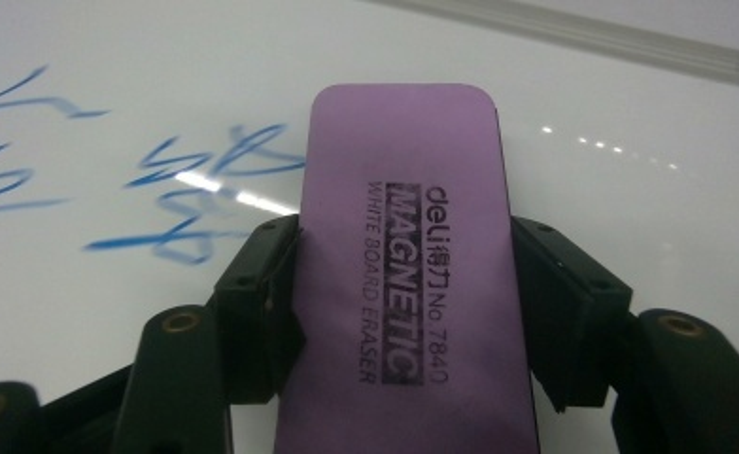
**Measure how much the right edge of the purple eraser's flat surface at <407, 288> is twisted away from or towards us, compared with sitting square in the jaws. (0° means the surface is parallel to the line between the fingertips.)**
Towards by 3 degrees

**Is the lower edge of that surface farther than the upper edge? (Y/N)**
N

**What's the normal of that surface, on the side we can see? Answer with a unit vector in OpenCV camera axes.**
x=-0.03, y=-0.34, z=-0.94

